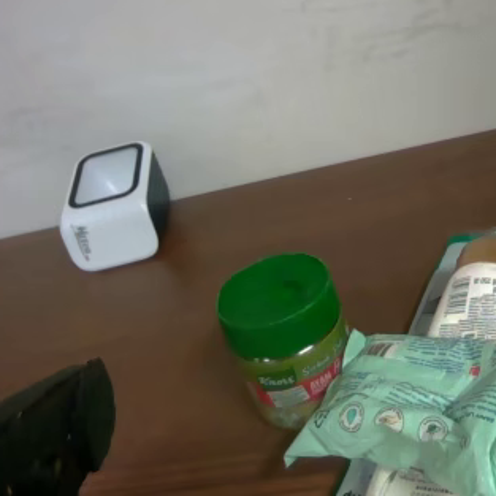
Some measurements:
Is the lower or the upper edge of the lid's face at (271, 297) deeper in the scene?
Upper.

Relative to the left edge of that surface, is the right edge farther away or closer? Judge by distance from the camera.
Closer.

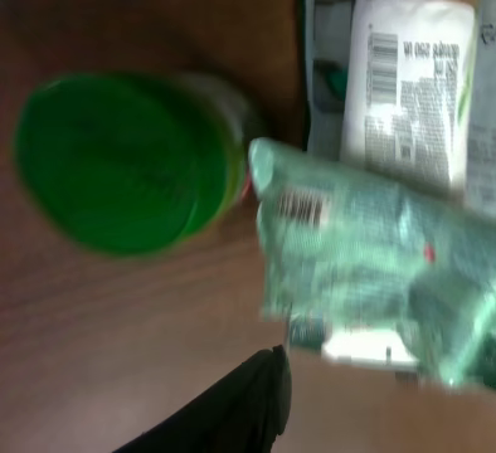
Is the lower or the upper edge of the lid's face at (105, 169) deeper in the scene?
Lower.

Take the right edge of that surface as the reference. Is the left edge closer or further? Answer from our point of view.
Further.

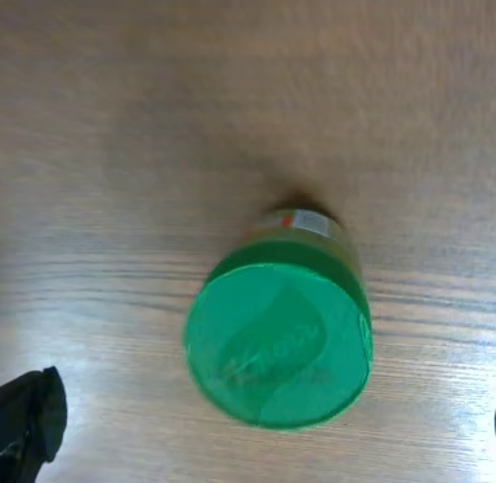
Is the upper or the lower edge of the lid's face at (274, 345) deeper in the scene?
Lower.

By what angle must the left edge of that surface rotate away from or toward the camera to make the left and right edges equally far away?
Turn it toward the camera by 8 deg.

